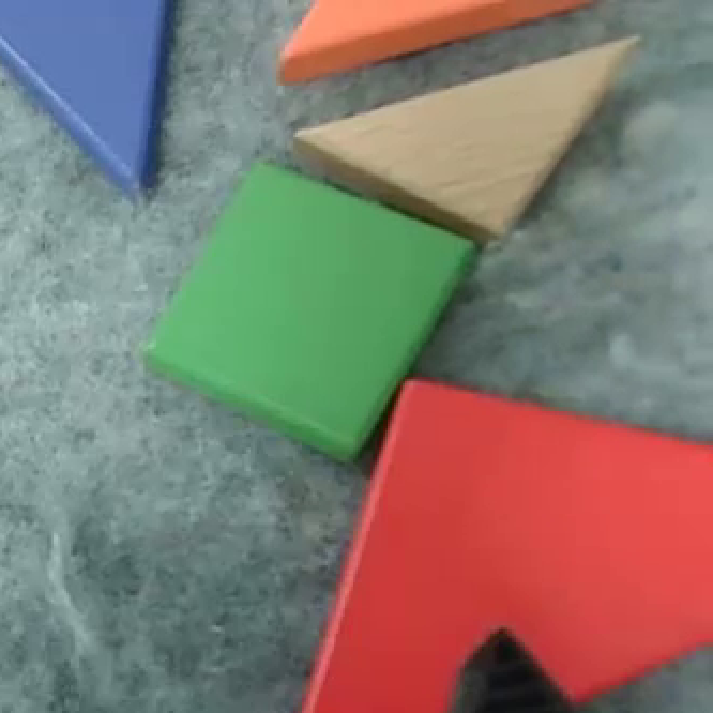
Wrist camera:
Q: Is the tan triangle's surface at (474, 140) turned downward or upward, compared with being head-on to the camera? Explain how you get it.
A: Normal (right, down, forward): (0.06, -0.31, -0.95)
Result: up
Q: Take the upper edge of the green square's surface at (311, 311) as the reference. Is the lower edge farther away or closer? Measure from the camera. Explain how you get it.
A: Normal (right, down, forward): (0.07, -0.33, -0.94)
Result: closer
